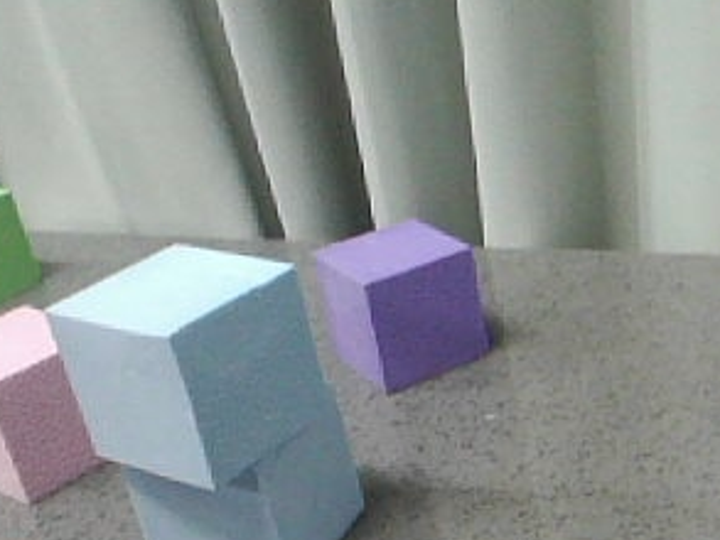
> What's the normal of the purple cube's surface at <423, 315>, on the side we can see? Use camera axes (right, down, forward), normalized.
x=0.44, y=0.26, z=-0.86
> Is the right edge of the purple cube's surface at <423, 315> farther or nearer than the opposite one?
farther
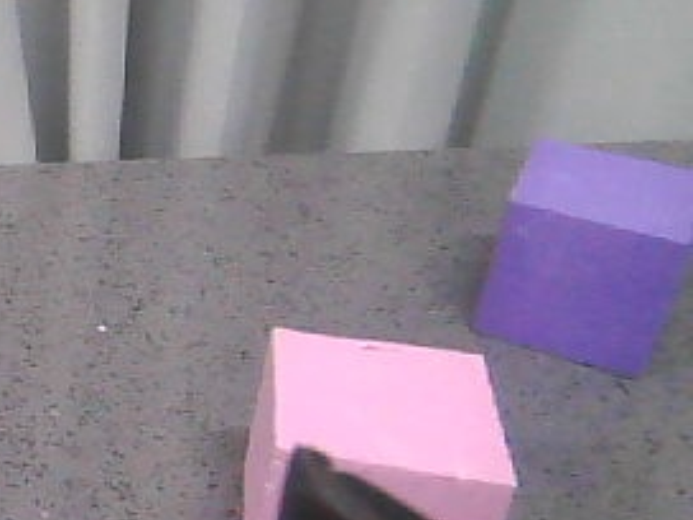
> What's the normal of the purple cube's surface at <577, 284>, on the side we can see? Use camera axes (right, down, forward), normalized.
x=-0.28, y=0.47, z=-0.84
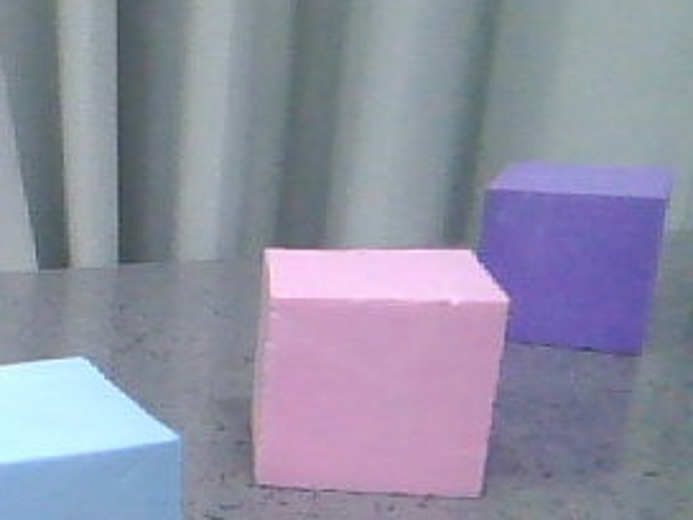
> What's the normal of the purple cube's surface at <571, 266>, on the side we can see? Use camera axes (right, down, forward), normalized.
x=-0.23, y=0.23, z=-0.95
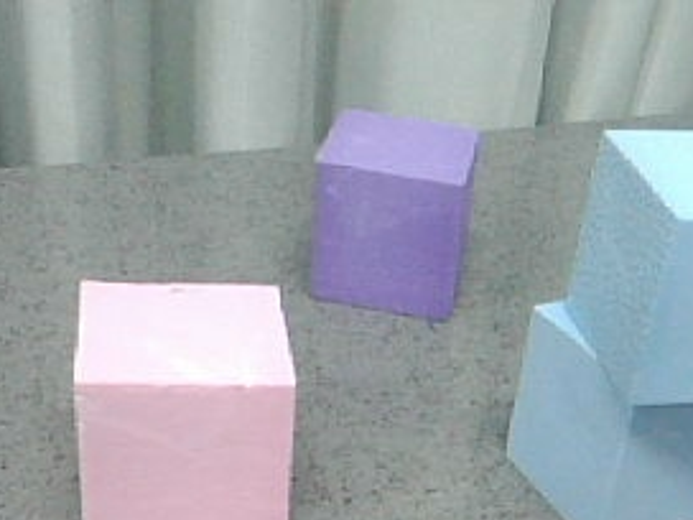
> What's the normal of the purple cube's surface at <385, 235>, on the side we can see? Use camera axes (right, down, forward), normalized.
x=-0.22, y=0.43, z=-0.88
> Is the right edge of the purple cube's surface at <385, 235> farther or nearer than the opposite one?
nearer
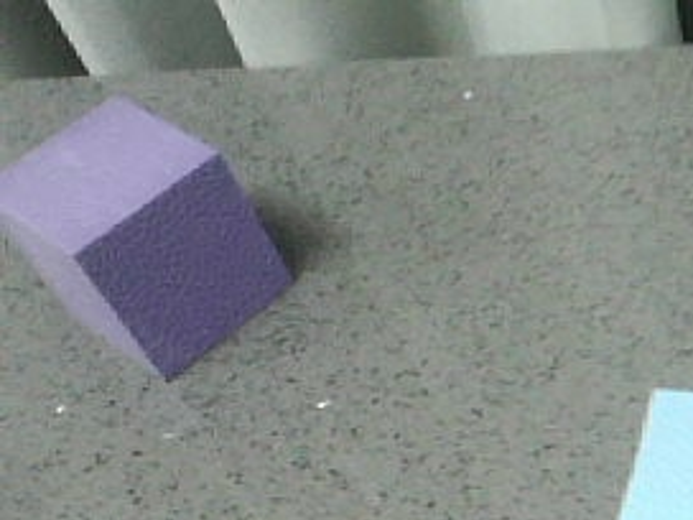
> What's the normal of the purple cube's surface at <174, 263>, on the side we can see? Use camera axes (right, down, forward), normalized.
x=0.61, y=0.33, z=-0.72
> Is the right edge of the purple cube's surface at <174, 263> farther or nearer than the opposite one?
farther
